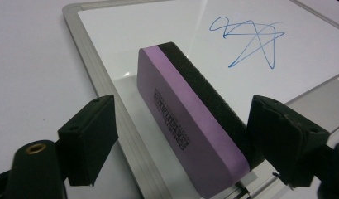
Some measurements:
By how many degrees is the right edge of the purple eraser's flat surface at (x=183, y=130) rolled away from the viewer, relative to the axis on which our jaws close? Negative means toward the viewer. -57
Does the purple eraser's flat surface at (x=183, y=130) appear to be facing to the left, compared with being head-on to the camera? Yep.
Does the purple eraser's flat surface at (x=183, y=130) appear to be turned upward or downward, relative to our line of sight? Down.
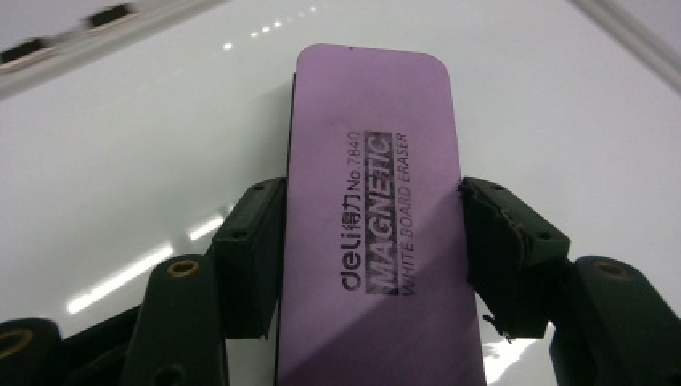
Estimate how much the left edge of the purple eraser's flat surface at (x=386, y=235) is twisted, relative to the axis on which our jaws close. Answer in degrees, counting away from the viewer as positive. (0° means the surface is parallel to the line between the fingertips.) -6
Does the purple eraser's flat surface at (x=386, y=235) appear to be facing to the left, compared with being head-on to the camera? Nope.
